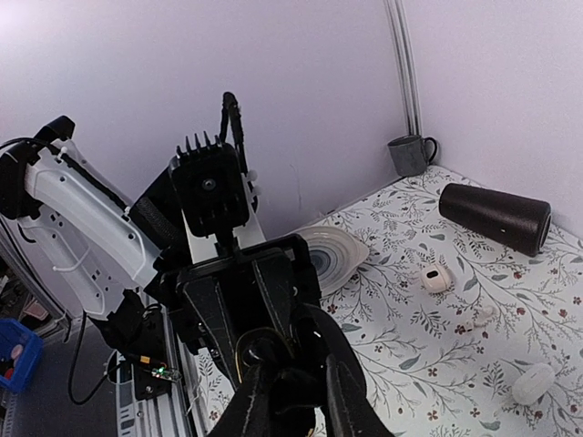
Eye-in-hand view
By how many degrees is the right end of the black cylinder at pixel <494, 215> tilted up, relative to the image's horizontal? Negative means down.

-20

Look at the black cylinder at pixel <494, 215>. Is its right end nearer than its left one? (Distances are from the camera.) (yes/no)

Yes.

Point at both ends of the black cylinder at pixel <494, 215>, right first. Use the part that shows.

<547, 235> and <440, 197>

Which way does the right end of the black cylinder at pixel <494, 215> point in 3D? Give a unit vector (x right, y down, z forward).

x=0.47, y=0.30, z=-0.83

